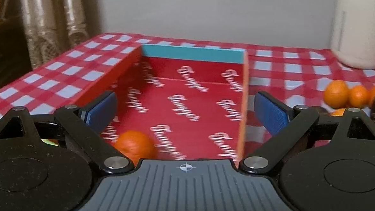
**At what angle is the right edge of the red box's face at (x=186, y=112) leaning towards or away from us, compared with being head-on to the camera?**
towards by 3°

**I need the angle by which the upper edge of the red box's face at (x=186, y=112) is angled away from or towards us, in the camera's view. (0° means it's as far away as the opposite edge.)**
away by 52°

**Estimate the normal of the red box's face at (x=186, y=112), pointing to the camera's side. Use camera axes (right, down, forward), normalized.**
(-0.03, -0.81, -0.58)

